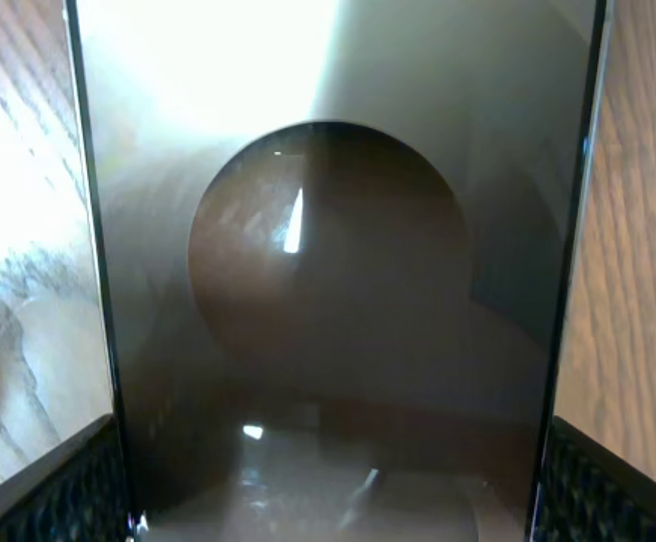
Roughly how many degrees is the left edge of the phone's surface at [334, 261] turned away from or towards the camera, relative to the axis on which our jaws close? 0°.
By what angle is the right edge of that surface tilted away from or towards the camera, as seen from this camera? 1° towards the camera.
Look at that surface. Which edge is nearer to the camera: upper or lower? The upper edge.
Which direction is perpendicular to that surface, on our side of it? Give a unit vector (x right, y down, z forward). x=-0.04, y=0.26, z=-0.97
